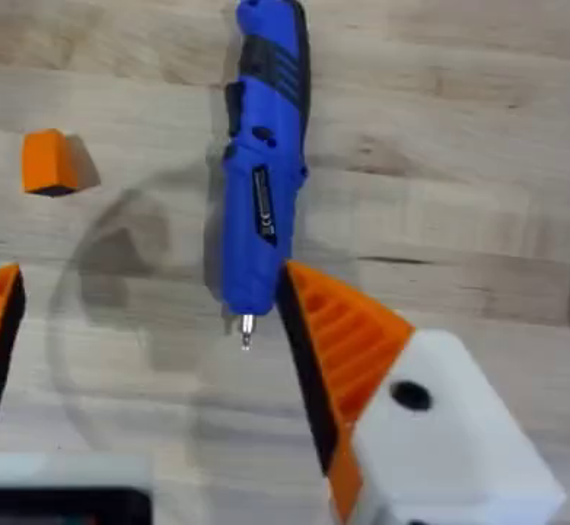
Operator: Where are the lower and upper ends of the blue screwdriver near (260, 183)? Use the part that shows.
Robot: (242, 350) and (281, 0)
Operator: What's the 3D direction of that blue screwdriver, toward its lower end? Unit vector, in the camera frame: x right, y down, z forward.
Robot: (-0.11, 0.99, 0.02)
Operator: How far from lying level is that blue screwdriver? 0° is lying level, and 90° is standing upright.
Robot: 3°
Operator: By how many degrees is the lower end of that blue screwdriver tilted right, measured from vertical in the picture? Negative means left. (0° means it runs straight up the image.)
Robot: -6
